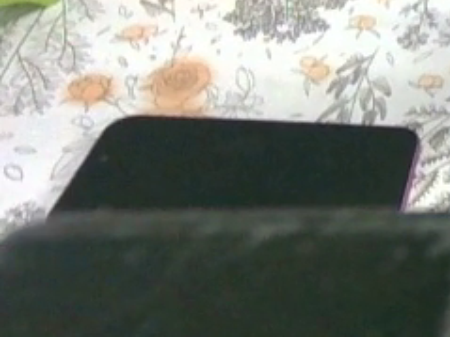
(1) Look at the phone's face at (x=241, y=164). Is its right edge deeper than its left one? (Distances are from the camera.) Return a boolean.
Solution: false
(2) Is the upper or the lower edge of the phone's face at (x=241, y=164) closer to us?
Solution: the lower edge
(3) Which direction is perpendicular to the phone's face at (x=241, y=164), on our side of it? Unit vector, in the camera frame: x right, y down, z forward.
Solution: [-0.17, -0.63, -0.75]
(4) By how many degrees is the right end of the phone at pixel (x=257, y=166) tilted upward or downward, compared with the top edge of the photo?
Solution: downward by 2 degrees
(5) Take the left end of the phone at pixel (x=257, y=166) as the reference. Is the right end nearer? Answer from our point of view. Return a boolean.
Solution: true
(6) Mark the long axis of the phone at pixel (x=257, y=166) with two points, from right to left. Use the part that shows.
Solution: (x=416, y=171) and (x=62, y=160)
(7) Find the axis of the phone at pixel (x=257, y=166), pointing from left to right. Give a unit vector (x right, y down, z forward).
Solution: [0.95, 0.10, -0.29]
